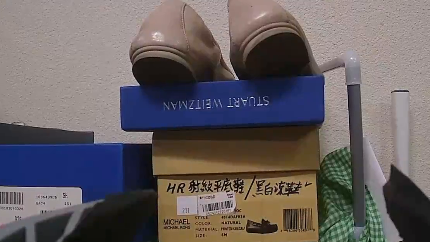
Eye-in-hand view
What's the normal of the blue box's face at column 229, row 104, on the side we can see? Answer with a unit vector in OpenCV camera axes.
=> x=-0.25, y=0.10, z=-0.96
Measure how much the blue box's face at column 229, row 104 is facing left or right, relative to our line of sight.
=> 12 degrees left
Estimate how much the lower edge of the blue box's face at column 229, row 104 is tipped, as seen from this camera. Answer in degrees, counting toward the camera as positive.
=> -3
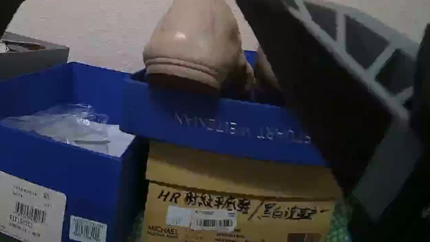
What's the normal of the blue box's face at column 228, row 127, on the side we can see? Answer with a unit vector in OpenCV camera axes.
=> x=-0.12, y=0.39, z=-0.91
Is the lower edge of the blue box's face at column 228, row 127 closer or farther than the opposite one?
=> farther
